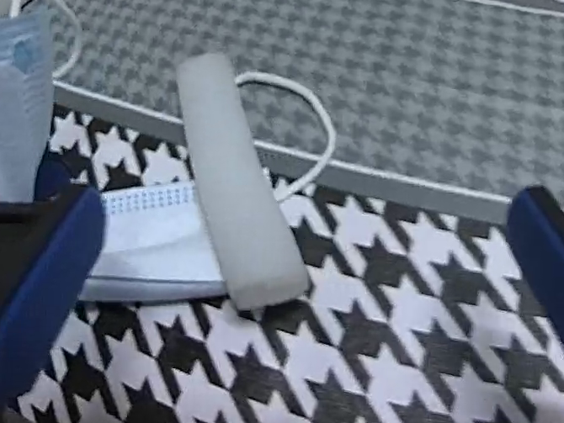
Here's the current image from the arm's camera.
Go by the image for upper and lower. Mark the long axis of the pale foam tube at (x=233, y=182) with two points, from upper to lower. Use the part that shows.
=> (x=198, y=56) and (x=272, y=305)
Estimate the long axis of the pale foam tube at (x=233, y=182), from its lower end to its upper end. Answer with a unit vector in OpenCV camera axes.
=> [-0.29, -0.80, 0.52]
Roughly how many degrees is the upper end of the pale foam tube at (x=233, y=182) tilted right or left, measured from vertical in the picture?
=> Left by 17 deg
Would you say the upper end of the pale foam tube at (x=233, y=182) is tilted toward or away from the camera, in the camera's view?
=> Away from the camera
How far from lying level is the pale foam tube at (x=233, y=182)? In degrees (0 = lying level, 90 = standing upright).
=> 3 deg
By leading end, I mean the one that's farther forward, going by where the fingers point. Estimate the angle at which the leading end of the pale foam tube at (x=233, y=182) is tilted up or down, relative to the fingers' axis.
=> Up by 24 deg
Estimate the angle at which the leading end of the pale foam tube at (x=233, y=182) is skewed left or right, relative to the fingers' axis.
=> Left by 20 deg
